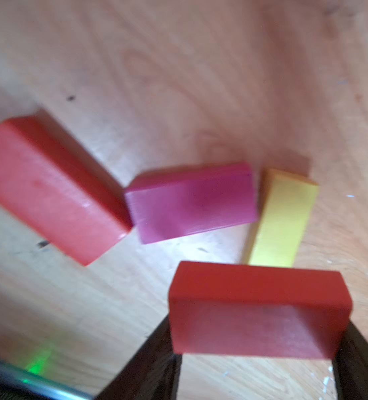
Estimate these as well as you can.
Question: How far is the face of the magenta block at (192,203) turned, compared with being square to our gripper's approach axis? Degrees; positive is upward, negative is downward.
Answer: 5

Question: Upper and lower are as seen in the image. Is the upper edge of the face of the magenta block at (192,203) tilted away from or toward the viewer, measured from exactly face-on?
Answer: toward

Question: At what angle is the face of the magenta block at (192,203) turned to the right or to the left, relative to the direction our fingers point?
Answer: 14° right

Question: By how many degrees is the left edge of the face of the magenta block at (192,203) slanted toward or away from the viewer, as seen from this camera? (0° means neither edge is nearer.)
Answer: 0°

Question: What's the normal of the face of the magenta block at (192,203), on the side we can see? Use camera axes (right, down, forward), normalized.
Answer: x=-0.04, y=0.38, z=-0.92

